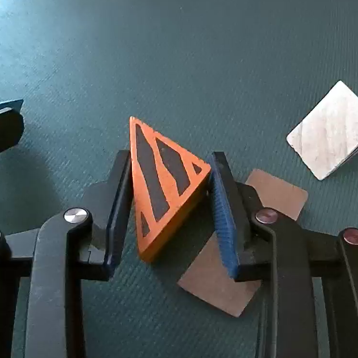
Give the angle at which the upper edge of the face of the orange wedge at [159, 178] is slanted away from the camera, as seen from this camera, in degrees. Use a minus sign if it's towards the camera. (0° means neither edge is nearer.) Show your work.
Normal (right, down, forward): x=0.01, y=-0.40, z=-0.92
Result: 24
